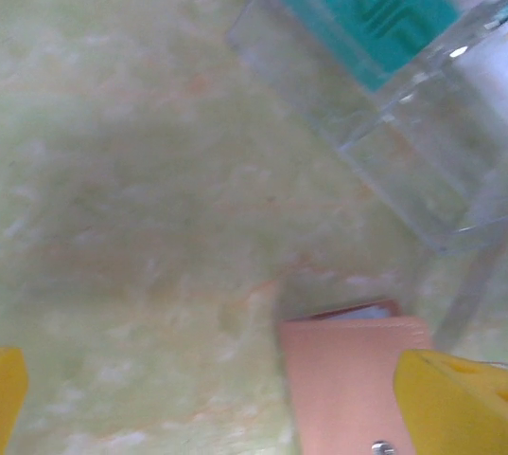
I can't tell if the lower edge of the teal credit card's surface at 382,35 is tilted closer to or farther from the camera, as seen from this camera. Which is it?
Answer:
farther from the camera
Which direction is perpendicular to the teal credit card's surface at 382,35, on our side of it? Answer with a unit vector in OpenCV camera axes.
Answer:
x=-0.29, y=0.56, z=-0.78
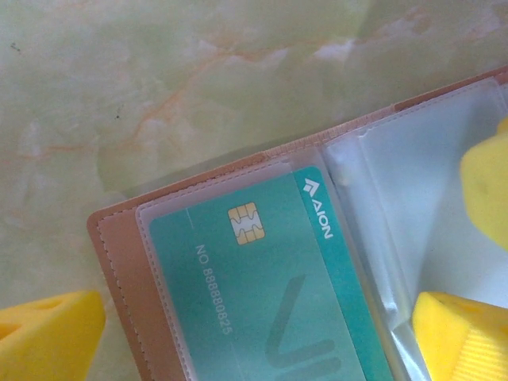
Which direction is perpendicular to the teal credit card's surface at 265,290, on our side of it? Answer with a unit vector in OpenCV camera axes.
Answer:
x=-0.01, y=-0.05, z=-1.00
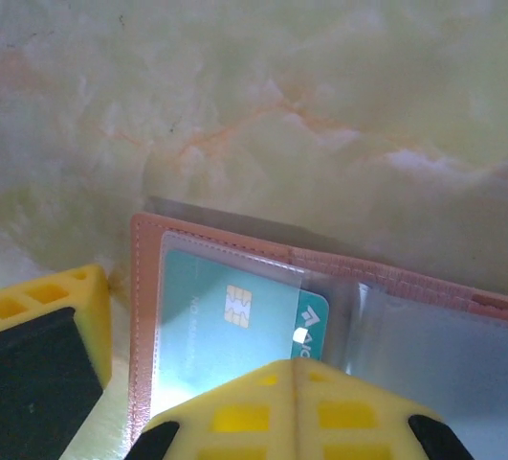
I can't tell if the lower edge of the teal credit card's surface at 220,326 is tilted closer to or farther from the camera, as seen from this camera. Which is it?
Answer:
farther from the camera
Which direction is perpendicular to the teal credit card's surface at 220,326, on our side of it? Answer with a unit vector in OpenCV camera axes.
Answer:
x=-0.54, y=0.12, z=-0.83
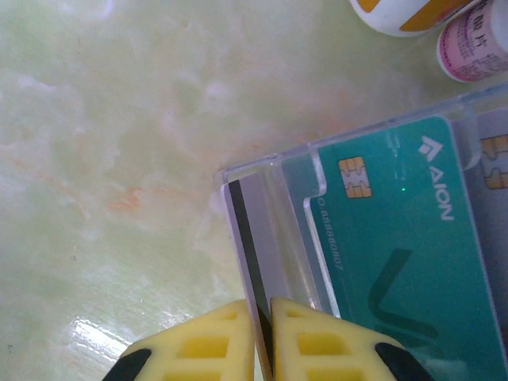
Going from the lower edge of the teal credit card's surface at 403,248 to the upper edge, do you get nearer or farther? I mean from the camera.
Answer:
nearer
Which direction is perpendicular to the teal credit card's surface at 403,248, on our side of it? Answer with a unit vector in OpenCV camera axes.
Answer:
x=-0.79, y=0.29, z=-0.54
